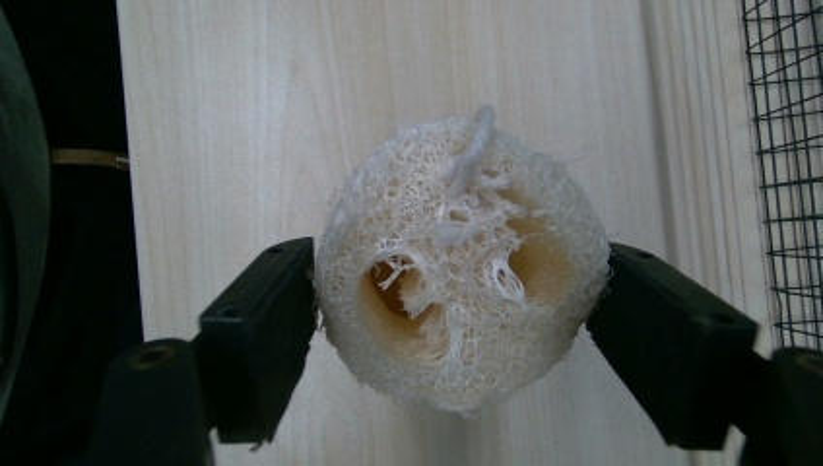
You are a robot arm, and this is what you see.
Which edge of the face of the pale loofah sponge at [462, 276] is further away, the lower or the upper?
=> The lower edge
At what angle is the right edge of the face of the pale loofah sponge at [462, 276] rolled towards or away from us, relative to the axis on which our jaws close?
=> Away from us by 2 deg
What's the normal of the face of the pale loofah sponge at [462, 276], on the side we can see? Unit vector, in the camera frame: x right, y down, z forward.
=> x=0.05, y=0.12, z=-0.99
